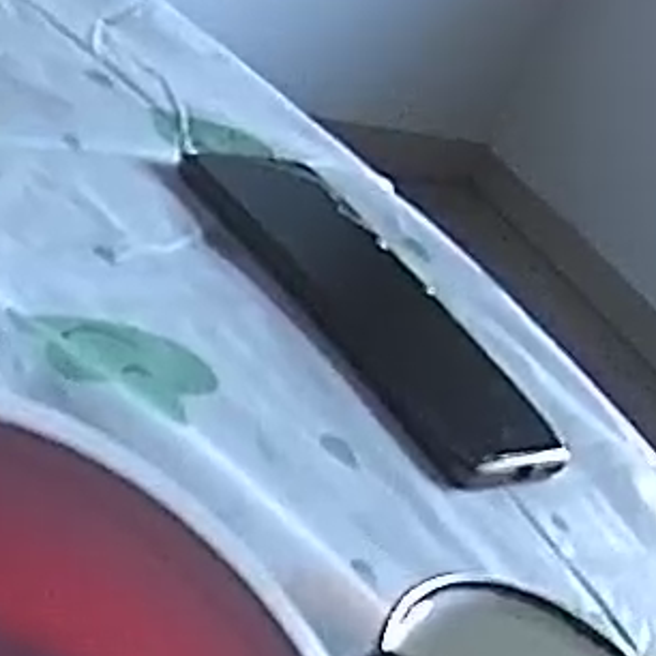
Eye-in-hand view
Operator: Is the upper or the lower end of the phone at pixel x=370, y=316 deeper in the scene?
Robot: the upper end
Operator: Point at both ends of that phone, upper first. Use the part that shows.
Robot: x=193, y=144 and x=534, y=499
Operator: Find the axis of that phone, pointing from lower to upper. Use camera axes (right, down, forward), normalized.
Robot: [-0.64, -0.64, 0.43]
